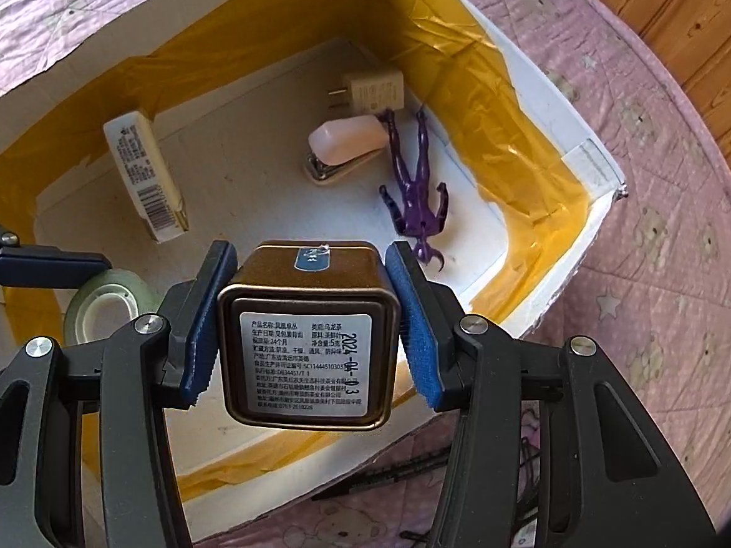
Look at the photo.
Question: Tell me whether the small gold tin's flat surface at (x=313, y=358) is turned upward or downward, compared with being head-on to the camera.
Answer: Down

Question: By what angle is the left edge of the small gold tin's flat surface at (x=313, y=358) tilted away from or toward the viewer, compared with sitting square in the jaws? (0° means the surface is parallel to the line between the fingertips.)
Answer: Away by 2 degrees

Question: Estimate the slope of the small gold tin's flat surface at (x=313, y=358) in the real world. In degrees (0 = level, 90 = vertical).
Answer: 21 degrees

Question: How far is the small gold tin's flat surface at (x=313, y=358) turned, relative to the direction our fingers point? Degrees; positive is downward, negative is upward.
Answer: -20

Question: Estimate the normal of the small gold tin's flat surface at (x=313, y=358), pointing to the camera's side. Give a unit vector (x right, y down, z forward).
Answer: x=0.12, y=0.23, z=-0.97

